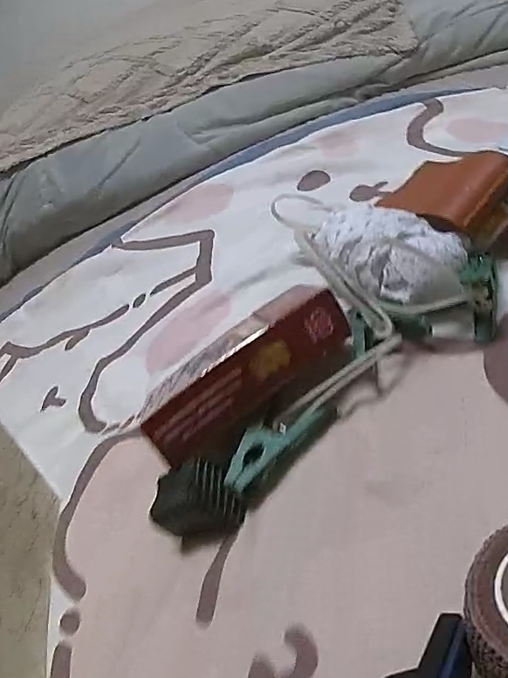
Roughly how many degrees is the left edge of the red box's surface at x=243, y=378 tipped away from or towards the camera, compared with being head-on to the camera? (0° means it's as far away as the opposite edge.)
towards by 5 degrees
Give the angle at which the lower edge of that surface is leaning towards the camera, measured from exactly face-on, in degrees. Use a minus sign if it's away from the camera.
-6
